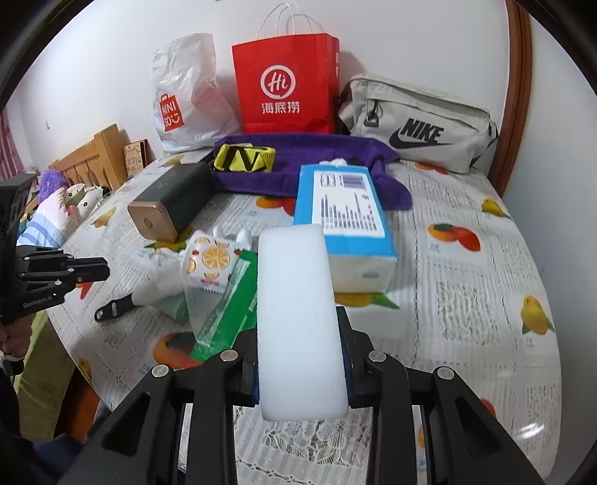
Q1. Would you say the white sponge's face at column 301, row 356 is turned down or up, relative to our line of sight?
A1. Up.

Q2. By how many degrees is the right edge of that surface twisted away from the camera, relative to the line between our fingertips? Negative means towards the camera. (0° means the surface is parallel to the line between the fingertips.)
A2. 0

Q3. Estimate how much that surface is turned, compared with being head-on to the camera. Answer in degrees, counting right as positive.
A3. 0

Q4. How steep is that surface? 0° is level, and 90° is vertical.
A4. 6 degrees.

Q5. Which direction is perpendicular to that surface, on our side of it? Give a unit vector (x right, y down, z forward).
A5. [-0.01, -0.65, -0.76]

